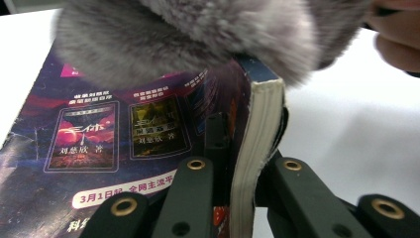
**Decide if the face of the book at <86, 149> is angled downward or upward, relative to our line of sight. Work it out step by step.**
Normal (right, down, forward): x=0.04, y=-0.70, z=-0.71
Result: Up

